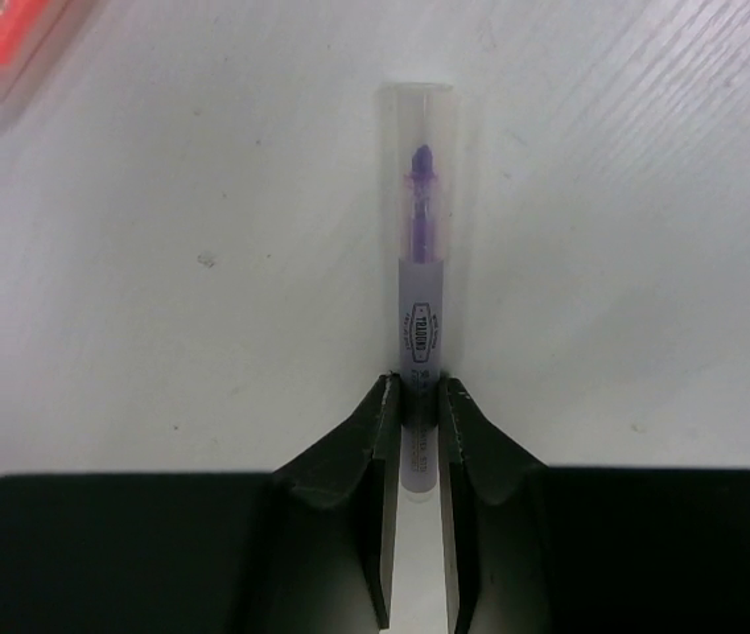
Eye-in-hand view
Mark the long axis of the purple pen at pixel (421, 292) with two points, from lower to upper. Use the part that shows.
(417, 493) and (426, 85)
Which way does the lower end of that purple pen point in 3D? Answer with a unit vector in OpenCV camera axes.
[0.01, 0.93, 0.36]
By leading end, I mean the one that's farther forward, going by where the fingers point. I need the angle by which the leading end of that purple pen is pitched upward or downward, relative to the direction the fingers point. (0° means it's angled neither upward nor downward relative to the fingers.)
62° upward
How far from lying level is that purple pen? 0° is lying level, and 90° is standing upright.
8°
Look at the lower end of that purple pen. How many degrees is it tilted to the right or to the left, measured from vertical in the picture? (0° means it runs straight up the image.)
1° to the left
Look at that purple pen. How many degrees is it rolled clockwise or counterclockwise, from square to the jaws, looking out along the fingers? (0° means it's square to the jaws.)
2° clockwise
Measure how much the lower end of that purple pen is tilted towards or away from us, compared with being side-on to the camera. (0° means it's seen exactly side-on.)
21° away from us
